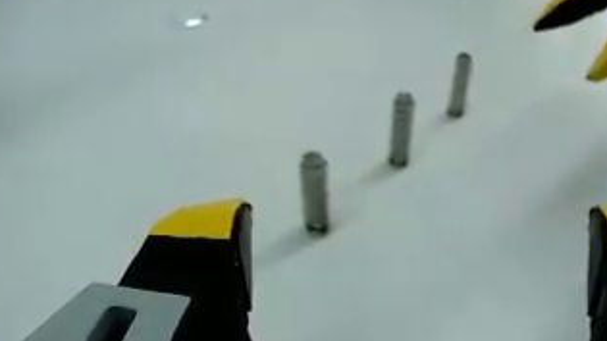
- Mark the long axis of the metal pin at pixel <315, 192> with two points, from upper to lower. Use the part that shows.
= <312, 153> and <318, 232>
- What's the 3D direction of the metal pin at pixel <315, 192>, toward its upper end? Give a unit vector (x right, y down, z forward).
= x=-0.04, y=-0.76, z=-0.65
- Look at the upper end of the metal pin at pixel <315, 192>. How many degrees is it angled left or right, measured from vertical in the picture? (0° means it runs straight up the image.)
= 4 degrees left
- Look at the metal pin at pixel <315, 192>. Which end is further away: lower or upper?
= Lower
